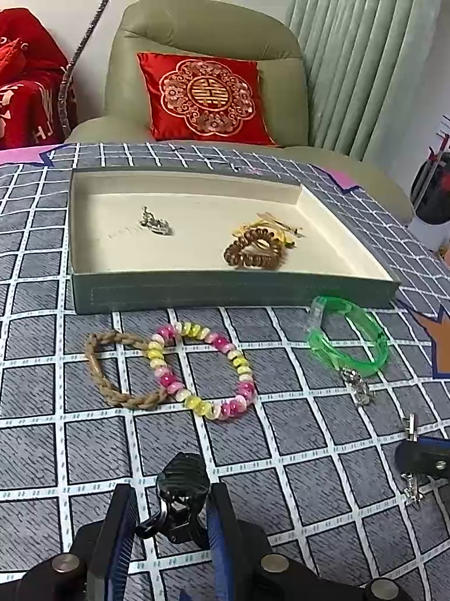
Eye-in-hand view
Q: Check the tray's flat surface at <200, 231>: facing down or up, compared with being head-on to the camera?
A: Up.
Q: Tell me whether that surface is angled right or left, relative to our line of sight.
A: Right.
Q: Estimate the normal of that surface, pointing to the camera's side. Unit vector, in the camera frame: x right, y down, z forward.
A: (0.24, -0.76, -0.61)
